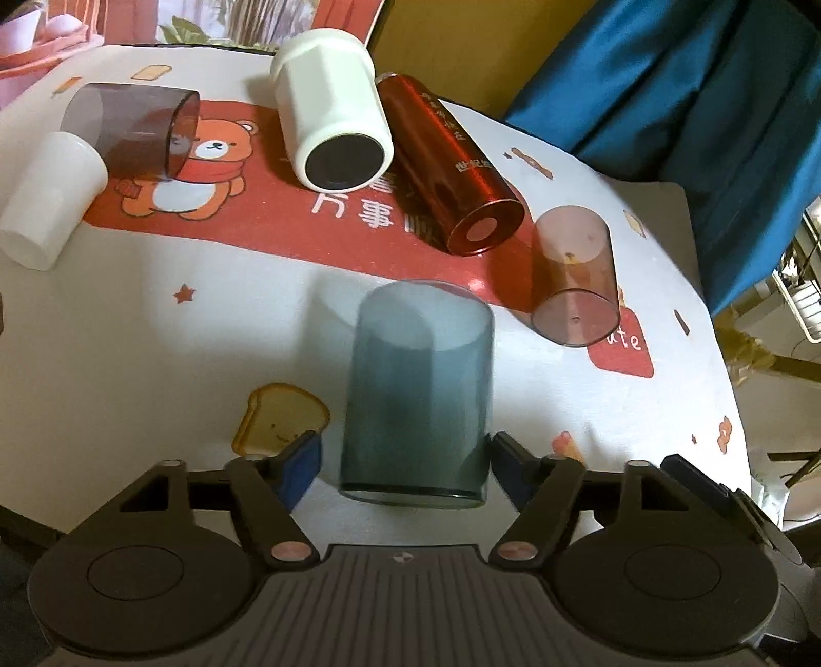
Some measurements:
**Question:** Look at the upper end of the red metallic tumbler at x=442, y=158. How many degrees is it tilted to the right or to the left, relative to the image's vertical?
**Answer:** 33° to the left

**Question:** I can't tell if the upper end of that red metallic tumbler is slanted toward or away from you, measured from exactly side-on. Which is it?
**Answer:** Away from me

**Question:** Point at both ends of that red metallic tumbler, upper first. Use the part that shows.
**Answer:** x=383, y=75 and x=495, y=246

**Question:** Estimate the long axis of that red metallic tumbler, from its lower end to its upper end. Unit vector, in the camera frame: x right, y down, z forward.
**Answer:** [-0.36, -0.88, 0.32]

